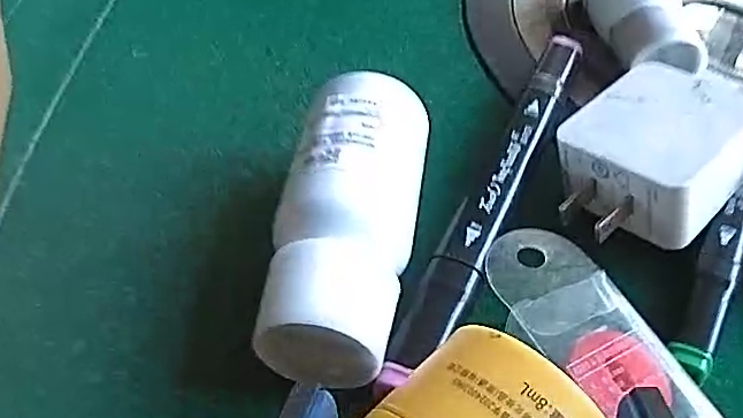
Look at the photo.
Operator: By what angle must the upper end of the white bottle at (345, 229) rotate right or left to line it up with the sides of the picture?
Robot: turn it 10° left
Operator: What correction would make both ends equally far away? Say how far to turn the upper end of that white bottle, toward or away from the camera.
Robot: turn it 35° toward the camera
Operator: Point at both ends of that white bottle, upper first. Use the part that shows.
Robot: (374, 72) and (320, 386)
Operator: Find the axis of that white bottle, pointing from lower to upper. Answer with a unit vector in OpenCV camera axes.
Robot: (0.12, -0.81, 0.57)
